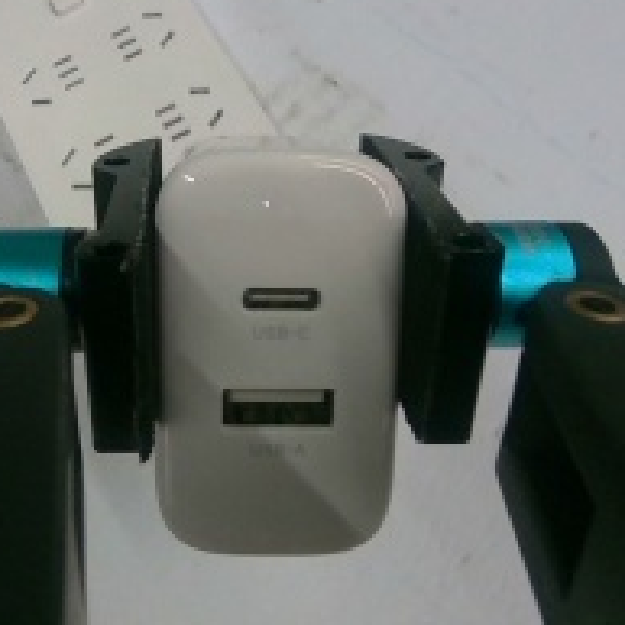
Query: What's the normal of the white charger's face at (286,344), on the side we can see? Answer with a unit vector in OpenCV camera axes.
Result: x=0.16, y=0.26, z=-0.95
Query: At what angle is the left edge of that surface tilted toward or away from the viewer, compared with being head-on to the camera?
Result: 7° toward
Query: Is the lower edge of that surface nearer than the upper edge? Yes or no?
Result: No
